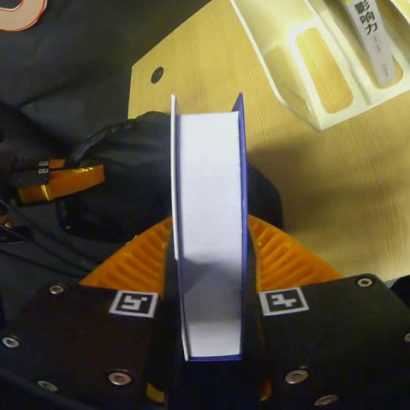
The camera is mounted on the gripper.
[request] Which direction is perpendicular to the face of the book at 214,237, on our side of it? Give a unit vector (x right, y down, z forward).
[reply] x=-0.01, y=0.02, z=-1.00
